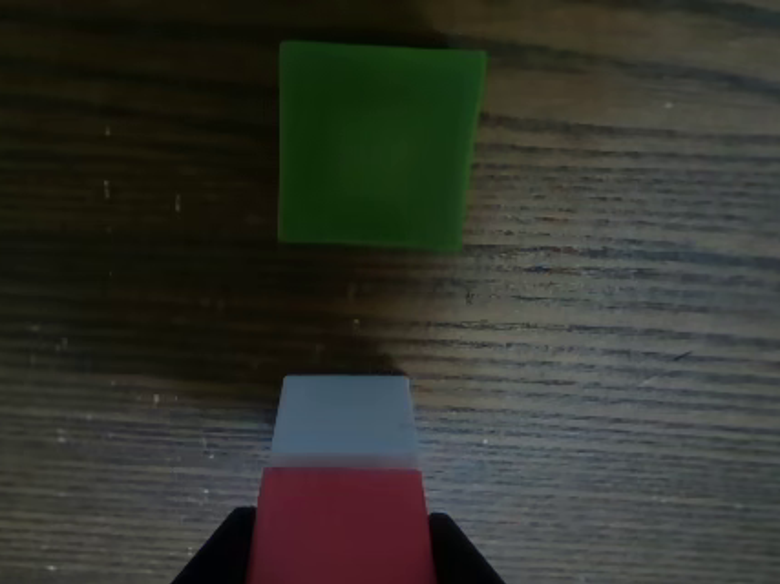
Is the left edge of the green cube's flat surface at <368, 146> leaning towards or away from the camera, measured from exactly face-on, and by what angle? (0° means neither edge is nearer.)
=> towards the camera by 4°
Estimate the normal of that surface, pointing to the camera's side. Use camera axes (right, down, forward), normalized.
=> (0.10, 0.35, -0.93)
